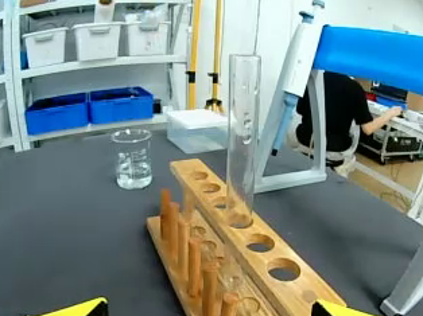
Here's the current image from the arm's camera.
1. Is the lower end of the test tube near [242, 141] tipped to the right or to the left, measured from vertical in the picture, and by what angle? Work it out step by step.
Ends: lower [238, 227]; upper [244, 55]
Result: Left by 2°
